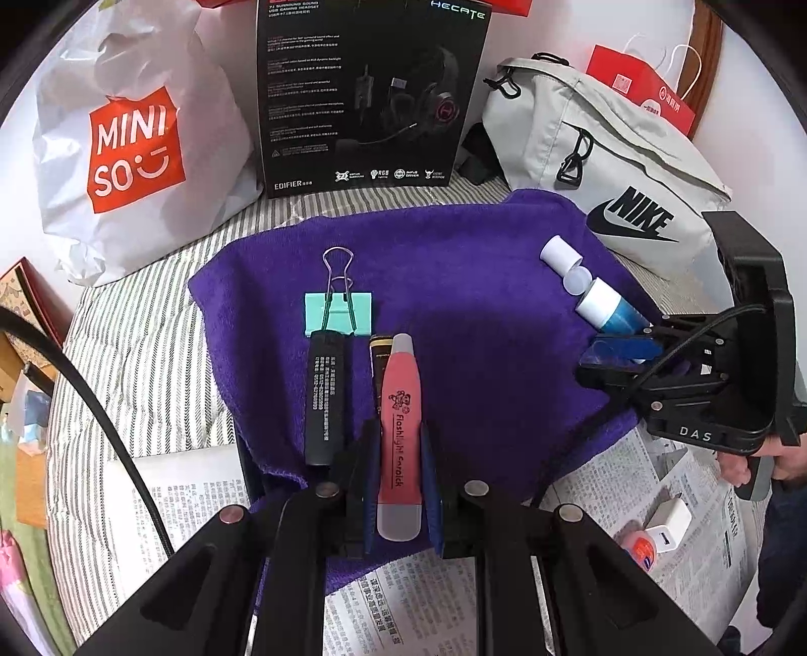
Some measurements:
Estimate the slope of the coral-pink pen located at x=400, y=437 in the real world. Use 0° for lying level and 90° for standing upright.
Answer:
4°
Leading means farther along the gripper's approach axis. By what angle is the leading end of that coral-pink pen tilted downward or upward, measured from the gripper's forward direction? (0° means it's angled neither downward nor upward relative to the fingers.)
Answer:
47° upward
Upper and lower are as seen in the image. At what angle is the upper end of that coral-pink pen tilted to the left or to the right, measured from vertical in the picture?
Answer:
1° to the right
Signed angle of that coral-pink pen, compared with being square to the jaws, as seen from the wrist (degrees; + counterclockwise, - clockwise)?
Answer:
-2
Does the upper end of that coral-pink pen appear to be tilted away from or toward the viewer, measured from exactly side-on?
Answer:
Away from the viewer
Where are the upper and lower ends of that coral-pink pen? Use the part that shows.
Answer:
x=403, y=333 and x=398, y=541
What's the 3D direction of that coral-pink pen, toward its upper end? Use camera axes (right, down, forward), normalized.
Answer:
[0.02, -0.85, 0.53]
